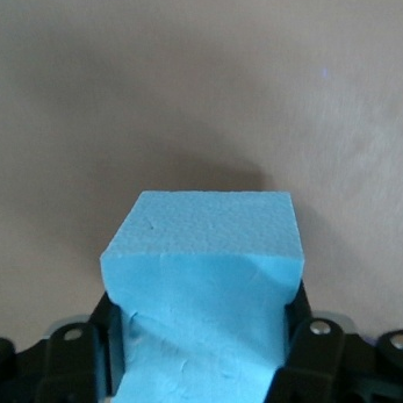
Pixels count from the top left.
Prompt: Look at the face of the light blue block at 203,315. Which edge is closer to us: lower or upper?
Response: the upper edge

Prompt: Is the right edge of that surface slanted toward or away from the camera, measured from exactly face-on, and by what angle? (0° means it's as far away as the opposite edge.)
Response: 4 degrees toward the camera

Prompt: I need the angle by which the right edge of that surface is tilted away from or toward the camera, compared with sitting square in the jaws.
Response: 1 degree toward the camera

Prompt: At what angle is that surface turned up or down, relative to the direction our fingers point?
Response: 2 degrees down

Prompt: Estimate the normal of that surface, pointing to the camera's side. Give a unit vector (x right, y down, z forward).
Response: x=-0.08, y=0.31, z=-0.95

